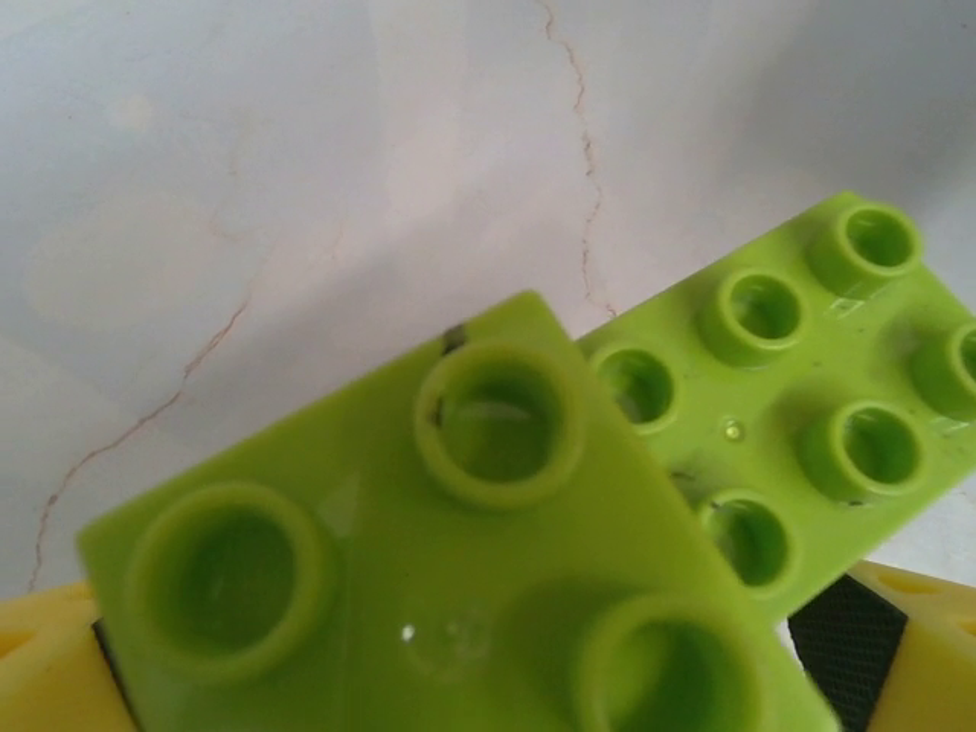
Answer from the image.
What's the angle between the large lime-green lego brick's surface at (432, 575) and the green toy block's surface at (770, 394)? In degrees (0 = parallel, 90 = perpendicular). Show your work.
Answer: Normal (right, down, forward): (-0.03, -0.33, -0.94)
Other normal: (0.04, -0.32, -0.95)
Result: 4 deg
